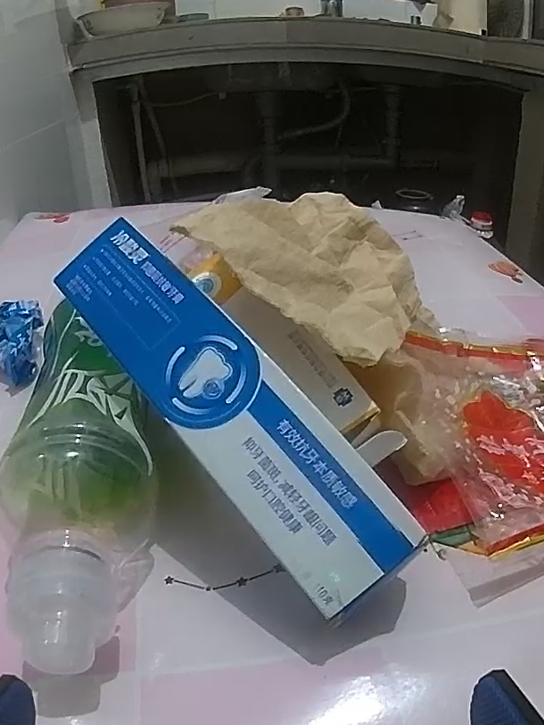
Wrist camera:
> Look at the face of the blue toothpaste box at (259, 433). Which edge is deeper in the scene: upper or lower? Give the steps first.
Normal (right, down, forward): x=-0.22, y=-0.36, z=-0.91
Result: upper
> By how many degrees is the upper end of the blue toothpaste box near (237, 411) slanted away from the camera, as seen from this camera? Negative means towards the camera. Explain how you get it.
Ends: upper (90, 243); lower (380, 586)
Axis, lower to upper (right, down, forward): x=-0.61, y=-0.67, z=0.42
Result: 28
